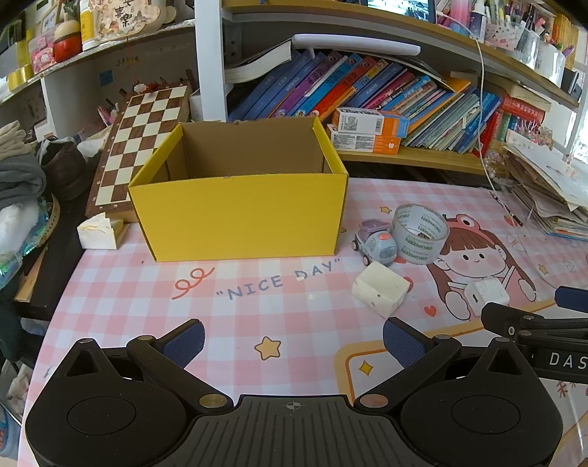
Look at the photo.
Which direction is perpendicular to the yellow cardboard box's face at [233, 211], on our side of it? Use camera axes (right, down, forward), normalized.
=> x=0.08, y=0.65, z=-0.75
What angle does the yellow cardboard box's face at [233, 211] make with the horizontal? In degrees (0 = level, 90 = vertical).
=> 90°
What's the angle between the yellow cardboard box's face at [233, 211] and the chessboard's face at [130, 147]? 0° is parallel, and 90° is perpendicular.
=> 61°
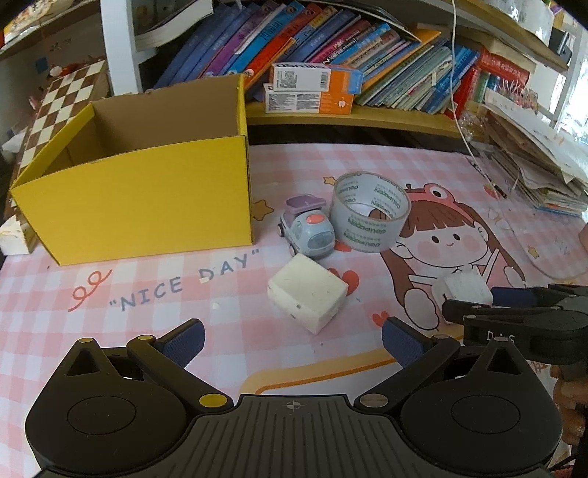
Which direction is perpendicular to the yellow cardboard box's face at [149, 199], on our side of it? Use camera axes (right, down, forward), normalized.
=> x=0.17, y=0.73, z=-0.66
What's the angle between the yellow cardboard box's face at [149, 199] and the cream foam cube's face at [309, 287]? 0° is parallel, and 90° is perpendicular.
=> 90°
